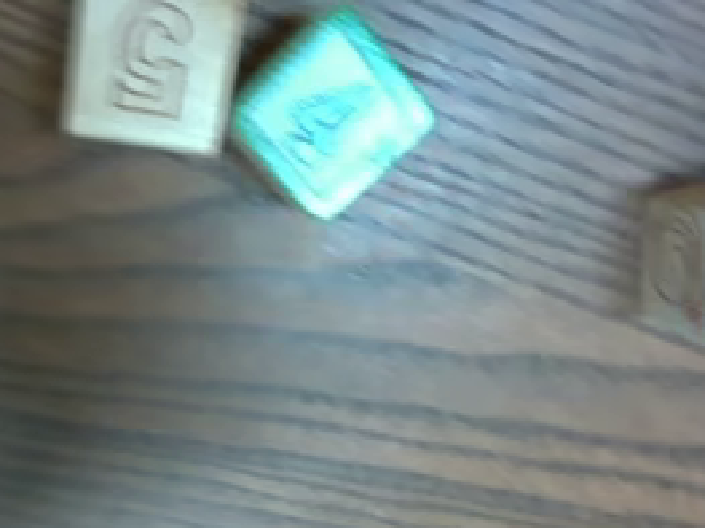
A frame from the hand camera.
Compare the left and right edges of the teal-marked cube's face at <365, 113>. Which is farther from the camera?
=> Right
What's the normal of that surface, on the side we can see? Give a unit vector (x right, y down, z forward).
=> [0.17, 0.17, -0.97]
